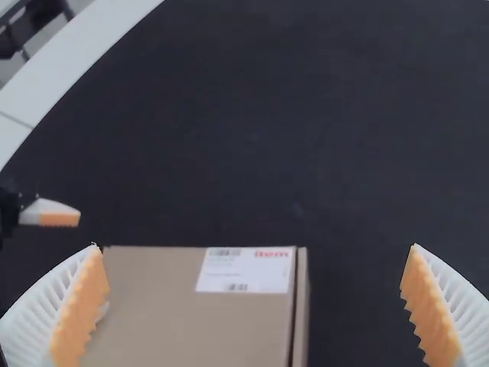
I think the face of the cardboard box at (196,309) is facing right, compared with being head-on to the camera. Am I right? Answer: Nope
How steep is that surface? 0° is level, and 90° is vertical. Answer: 4°
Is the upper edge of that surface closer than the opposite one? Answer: Nope
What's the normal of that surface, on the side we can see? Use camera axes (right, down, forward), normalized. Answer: x=-0.21, y=-0.63, z=-0.75
